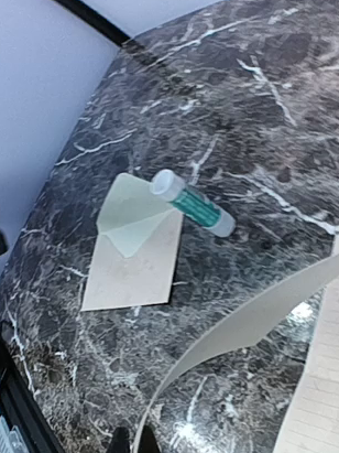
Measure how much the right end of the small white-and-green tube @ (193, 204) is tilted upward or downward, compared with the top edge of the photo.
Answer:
35° downward.
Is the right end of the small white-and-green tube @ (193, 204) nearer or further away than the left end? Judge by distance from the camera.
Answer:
Further away.
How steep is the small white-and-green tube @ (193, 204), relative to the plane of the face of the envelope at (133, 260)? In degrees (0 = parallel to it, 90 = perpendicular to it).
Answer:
90°.
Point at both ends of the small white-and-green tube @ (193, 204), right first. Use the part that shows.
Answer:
(232, 231) and (154, 177)
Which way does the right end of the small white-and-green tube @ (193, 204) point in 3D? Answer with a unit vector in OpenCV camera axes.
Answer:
[0.68, 0.42, 0.60]
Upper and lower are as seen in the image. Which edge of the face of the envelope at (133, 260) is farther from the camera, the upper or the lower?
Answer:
The upper edge.
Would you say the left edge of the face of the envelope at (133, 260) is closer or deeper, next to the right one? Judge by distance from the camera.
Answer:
Deeper.
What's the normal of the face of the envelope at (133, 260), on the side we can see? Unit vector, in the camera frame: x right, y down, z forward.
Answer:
[-0.69, -0.42, -0.60]
